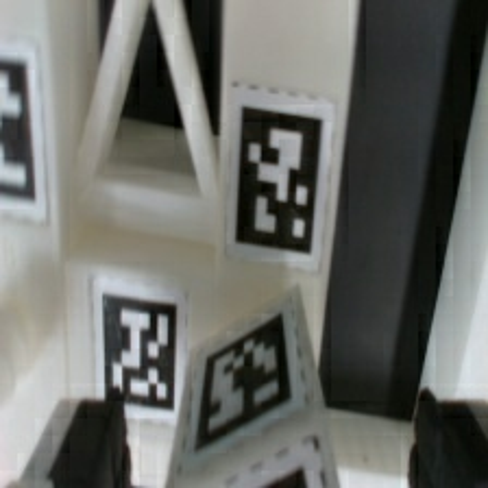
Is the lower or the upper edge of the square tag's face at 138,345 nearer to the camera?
upper
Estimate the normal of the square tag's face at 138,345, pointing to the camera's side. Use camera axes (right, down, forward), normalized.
[-0.04, 0.38, -0.92]
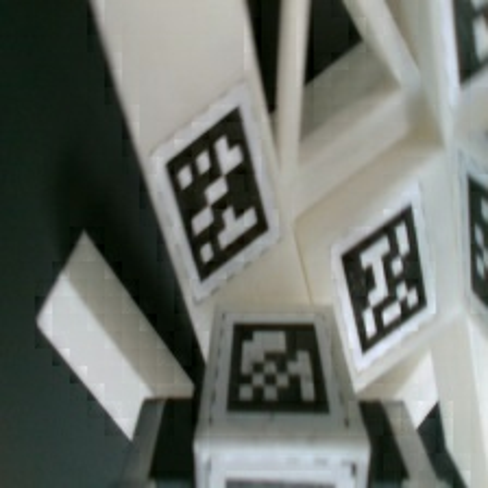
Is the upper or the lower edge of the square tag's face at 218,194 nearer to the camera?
upper
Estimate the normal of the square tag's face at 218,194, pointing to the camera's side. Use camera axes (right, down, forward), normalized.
[0.09, 0.39, -0.92]
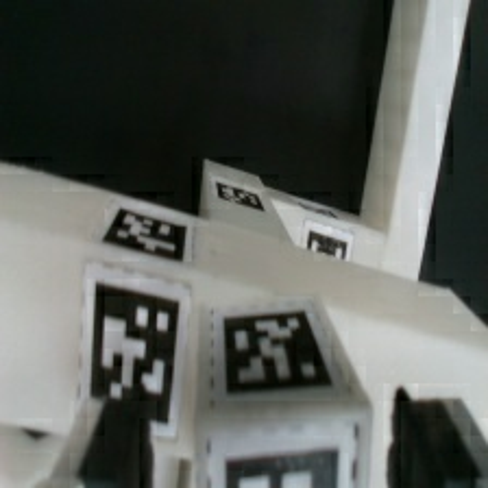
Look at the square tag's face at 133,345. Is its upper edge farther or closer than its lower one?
closer
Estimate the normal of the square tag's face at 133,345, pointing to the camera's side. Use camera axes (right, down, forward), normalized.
[0.10, 0.28, -0.96]
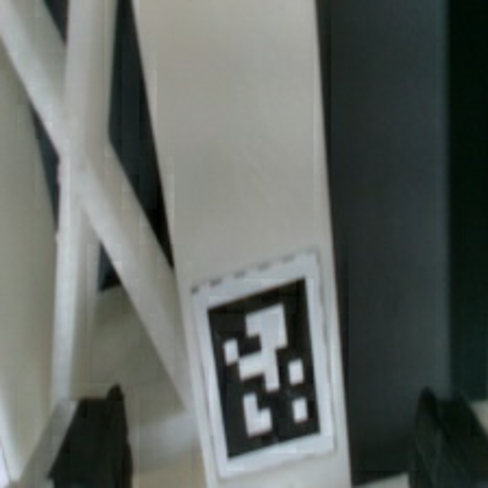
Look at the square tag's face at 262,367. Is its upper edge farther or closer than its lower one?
closer
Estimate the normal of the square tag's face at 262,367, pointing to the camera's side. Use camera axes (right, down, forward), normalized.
[-0.03, 0.27, -0.96]
